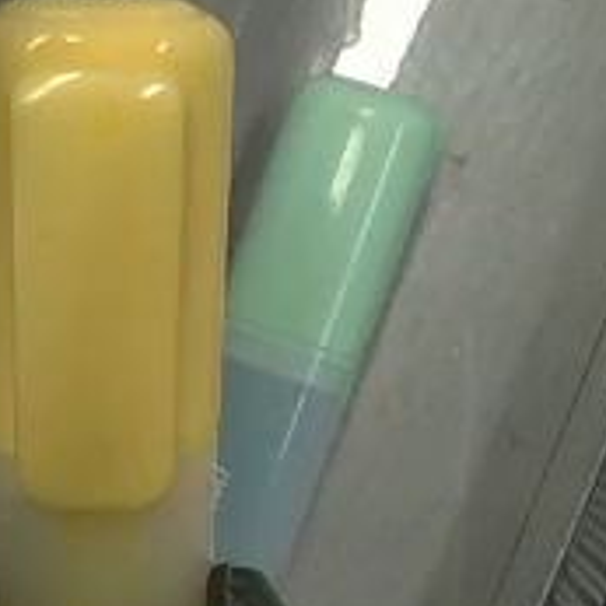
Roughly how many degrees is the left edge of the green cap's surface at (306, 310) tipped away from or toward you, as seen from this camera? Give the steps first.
Normal (right, down, forward): x=-0.08, y=-0.06, z=-1.00
Result: 4 degrees away

